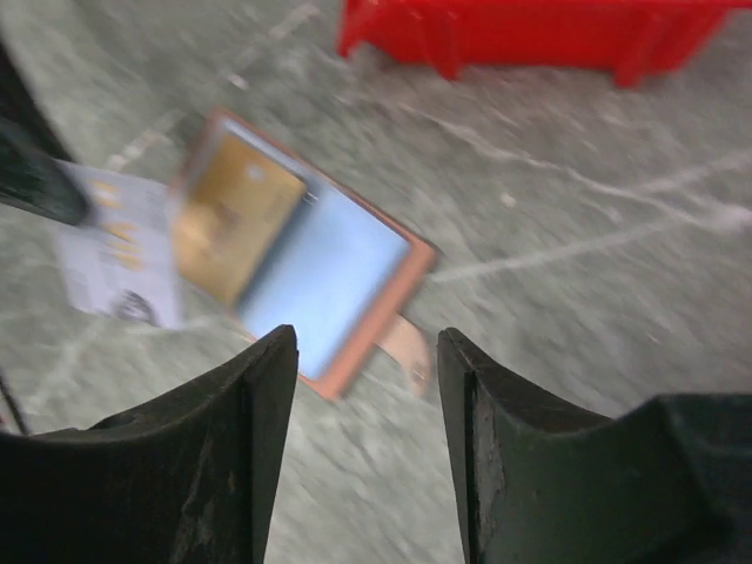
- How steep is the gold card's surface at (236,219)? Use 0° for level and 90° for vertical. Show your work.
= Normal (right, down, forward): x=-0.10, y=0.10, z=-0.99
Up: x=-0.23, y=0.01, z=-0.97
Result: 9 deg
